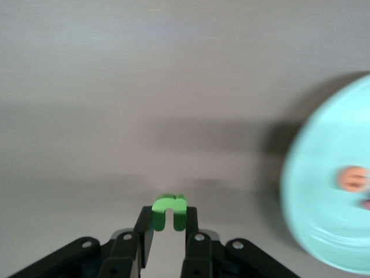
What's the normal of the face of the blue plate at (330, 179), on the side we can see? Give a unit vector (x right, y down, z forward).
[0.06, 0.24, -0.97]
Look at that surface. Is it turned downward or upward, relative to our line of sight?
Downward
